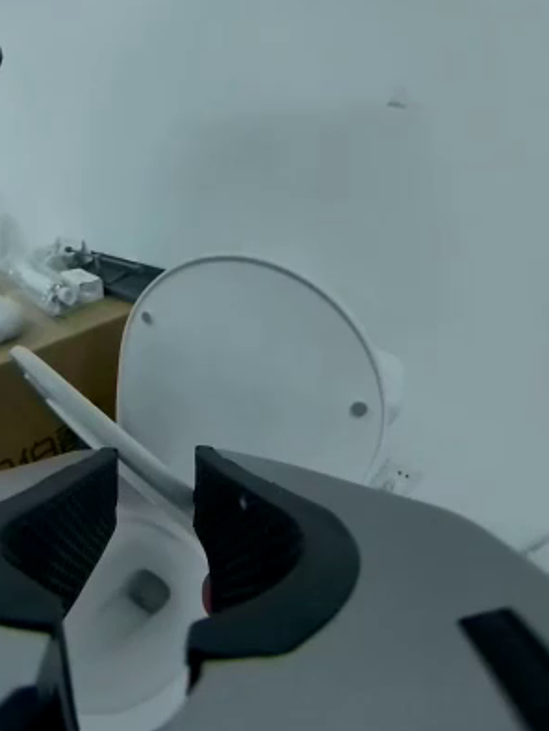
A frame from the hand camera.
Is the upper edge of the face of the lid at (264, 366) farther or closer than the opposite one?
Closer.
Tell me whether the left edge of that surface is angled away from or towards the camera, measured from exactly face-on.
Away.
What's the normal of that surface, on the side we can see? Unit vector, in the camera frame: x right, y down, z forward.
[-0.34, 0.34, -0.88]
